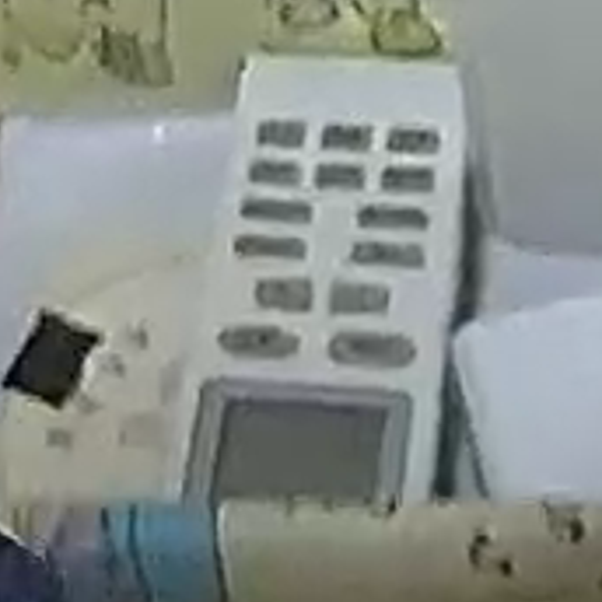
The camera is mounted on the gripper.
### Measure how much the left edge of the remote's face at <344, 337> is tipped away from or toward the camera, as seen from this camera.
8° away from the camera

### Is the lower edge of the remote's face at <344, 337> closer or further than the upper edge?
Closer

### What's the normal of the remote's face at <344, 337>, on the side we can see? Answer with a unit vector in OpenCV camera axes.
[-0.14, -0.57, -0.81]

